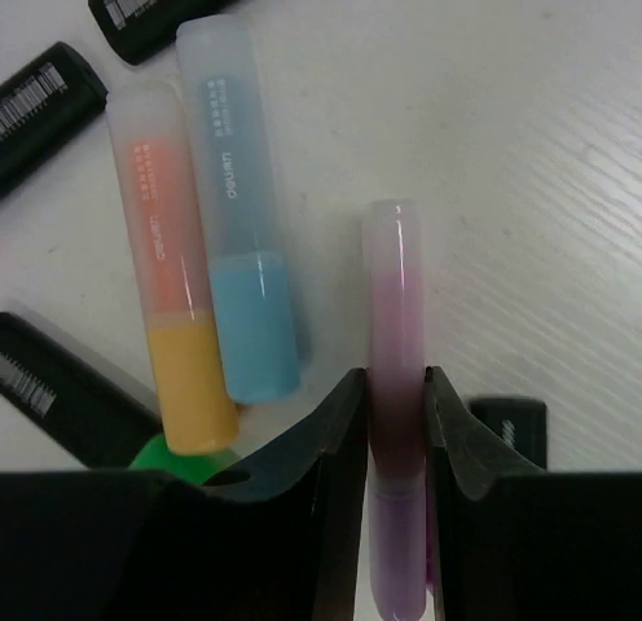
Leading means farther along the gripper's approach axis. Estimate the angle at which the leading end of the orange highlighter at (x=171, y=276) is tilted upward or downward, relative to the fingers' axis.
upward by 42°
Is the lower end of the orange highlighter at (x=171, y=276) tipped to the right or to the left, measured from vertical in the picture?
to the right
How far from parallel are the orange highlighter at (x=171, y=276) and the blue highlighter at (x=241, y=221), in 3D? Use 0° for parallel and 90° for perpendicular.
3°
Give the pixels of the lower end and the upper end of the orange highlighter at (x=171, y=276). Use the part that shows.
(x=199, y=455) and (x=141, y=81)
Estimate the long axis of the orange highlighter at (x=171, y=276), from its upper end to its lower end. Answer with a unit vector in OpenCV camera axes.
[0.14, 0.99, 0.01]
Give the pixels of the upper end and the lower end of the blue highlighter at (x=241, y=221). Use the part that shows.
(x=212, y=15) and (x=267, y=400)
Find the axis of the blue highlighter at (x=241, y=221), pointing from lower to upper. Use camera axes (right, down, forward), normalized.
[-0.14, -0.99, 0.05]
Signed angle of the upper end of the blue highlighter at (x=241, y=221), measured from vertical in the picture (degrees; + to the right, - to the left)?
-8
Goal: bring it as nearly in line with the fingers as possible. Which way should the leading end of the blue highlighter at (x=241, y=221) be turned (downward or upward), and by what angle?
turn it downward by 39°
